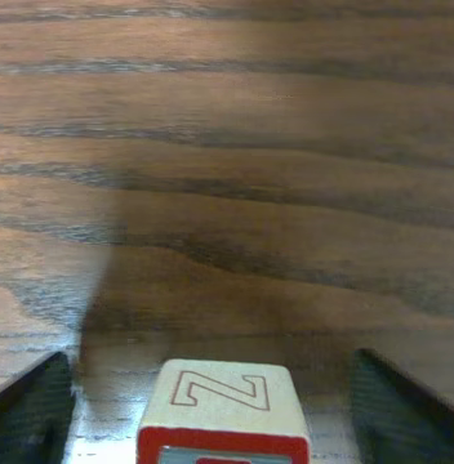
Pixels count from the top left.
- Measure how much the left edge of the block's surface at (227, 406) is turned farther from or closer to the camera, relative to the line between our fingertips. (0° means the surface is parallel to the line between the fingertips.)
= 1° closer
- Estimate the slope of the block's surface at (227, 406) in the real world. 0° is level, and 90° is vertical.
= 84°
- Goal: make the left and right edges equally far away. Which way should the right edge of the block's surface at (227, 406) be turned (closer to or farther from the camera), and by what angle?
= Turn it 4° closer to the camera
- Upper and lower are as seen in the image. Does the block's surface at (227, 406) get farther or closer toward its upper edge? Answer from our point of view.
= Farther
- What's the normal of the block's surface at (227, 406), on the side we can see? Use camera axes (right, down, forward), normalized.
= [0.03, -0.99, -0.16]
